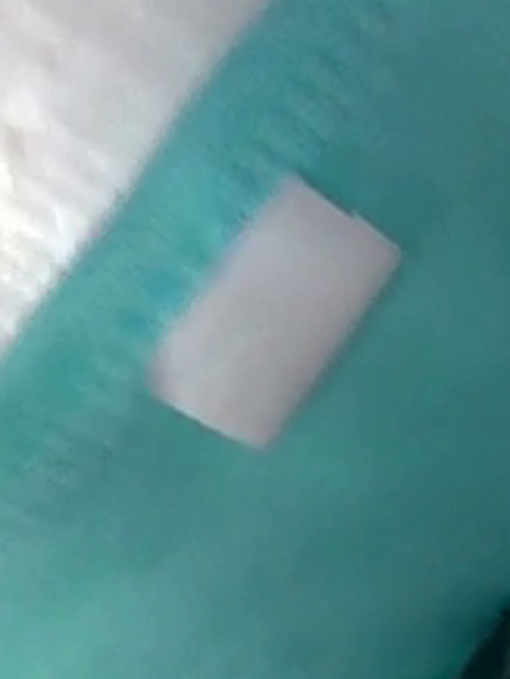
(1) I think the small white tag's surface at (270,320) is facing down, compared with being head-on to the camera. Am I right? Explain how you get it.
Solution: Normal (right, down, forward): x=-0.09, y=0.33, z=-0.94
Result: Yes
